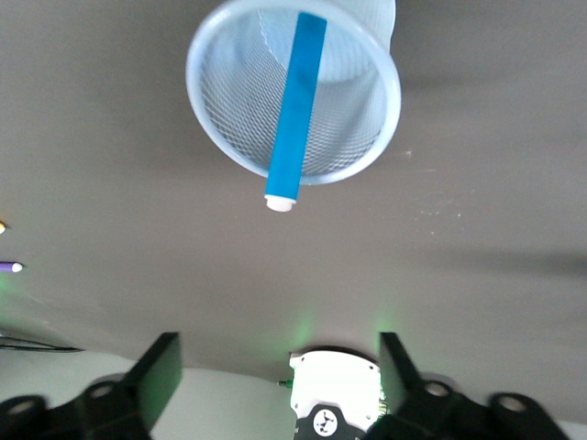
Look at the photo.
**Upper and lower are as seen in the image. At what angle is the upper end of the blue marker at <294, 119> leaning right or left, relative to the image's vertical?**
10° right

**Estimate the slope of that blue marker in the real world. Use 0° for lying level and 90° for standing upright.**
52°

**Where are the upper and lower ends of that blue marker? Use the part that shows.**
<313, 15> and <278, 211>

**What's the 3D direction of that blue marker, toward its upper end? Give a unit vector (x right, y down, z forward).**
[0.18, -0.98, 0.01]

